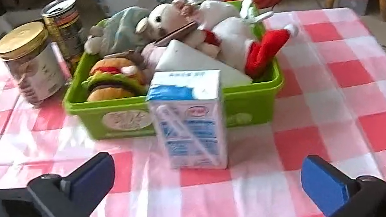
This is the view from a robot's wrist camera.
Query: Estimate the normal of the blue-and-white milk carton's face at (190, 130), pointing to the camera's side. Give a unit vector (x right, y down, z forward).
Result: (-0.08, 0.70, -0.71)
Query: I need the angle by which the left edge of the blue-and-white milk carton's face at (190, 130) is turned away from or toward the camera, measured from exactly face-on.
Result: Away by 7°.
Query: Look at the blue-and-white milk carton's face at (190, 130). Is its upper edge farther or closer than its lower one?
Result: Closer.
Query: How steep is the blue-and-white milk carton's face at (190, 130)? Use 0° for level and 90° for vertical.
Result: 89°.
